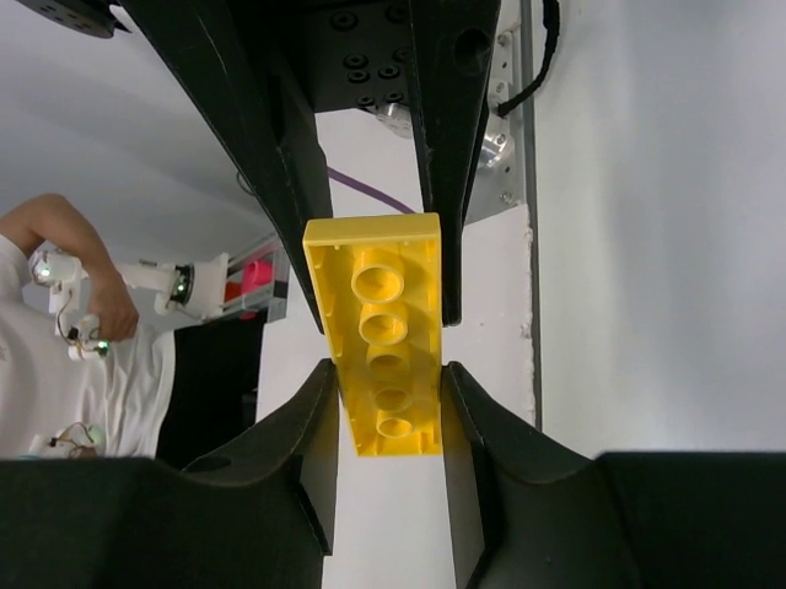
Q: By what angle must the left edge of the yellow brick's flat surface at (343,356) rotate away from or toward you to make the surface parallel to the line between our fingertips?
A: turn it toward me by 2°
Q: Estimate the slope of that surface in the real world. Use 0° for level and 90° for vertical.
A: 67°
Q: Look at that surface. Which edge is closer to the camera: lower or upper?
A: upper
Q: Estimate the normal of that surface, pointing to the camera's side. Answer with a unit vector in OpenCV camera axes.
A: x=-0.04, y=0.62, z=-0.78
